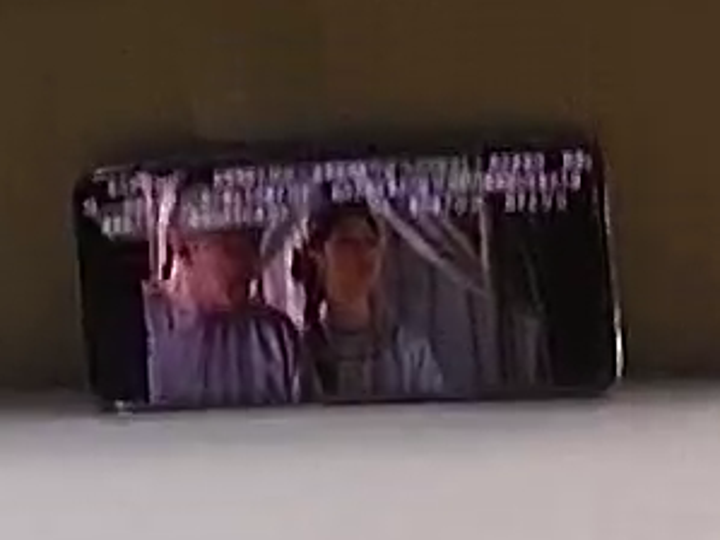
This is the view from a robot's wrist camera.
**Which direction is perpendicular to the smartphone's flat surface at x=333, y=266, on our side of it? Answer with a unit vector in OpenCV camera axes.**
(-0.14, -0.02, -0.99)

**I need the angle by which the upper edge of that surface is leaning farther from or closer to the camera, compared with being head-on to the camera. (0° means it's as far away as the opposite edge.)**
Farther from the camera by 1 degree

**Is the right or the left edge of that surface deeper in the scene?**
The left edge

